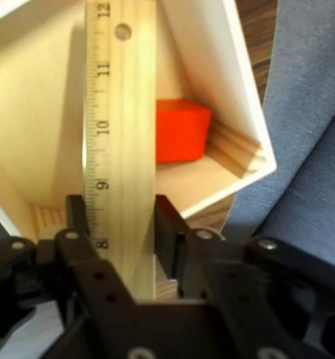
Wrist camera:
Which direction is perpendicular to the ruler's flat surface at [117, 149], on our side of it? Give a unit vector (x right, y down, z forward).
x=0.33, y=0.04, z=-0.94
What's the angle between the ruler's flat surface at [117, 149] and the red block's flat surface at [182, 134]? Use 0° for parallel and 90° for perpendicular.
22 degrees.
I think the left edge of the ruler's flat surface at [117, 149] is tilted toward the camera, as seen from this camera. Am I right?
Yep.
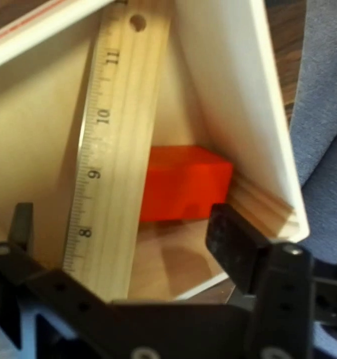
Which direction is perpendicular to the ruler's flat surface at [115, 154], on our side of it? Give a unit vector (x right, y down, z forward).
x=0.37, y=0.04, z=-0.93
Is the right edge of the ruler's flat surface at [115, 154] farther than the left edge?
Yep.
